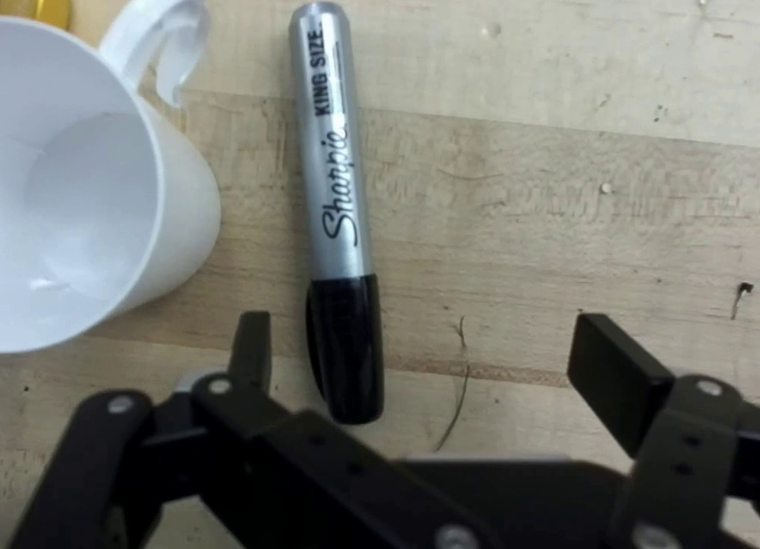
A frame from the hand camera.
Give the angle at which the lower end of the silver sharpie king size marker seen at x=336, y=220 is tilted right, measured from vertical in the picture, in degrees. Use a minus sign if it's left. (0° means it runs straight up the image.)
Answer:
4
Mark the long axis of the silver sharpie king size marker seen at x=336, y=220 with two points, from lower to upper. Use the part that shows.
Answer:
x=350, y=424 and x=321, y=2
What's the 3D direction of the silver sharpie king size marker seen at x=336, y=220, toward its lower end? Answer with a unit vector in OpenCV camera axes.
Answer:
[0.06, 1.00, 0.07]
